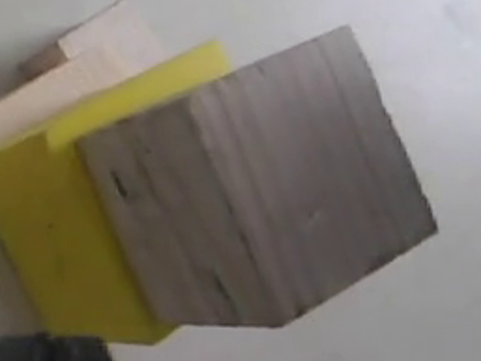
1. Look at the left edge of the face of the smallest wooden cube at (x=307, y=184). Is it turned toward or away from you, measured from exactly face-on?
Toward
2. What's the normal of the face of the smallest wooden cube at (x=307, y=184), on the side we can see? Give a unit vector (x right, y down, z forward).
[0.57, -0.14, -0.81]
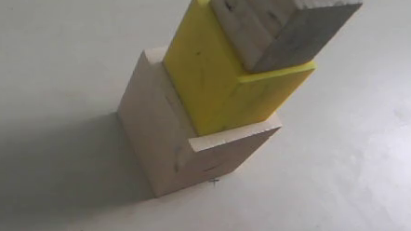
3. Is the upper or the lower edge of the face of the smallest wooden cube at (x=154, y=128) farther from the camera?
Lower
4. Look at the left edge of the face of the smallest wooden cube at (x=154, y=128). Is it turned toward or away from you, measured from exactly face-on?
Away
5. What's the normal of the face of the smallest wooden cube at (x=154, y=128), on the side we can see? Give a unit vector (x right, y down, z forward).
[-0.81, 0.19, -0.56]
